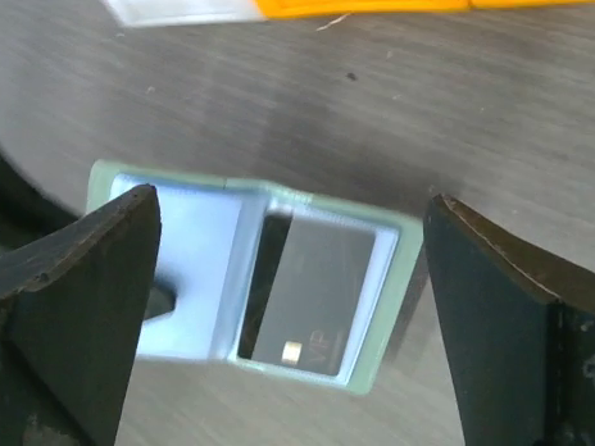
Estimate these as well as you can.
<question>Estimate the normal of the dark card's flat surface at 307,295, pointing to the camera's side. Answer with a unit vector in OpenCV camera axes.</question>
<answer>[0.01, 0.42, -0.91]</answer>
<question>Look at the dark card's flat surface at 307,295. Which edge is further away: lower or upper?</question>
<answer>lower</answer>
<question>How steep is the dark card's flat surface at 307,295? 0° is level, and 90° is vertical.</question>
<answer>36 degrees</answer>
